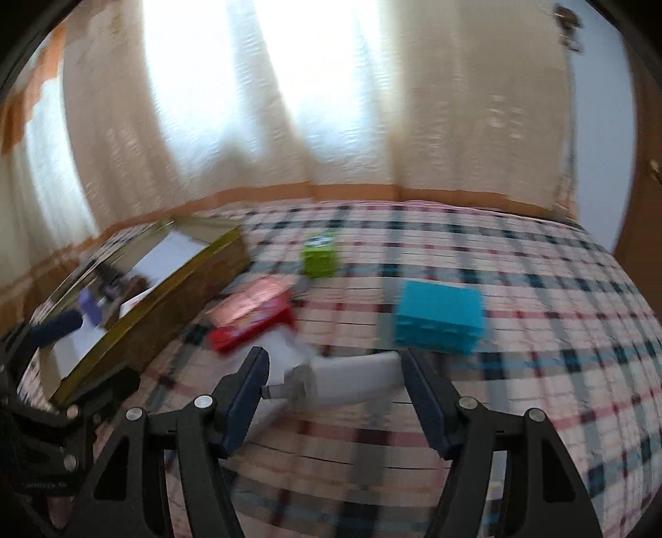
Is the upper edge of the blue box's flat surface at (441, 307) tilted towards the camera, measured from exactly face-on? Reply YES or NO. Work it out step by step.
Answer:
Normal (right, down, forward): (-0.11, -0.79, -0.60)
Result: NO
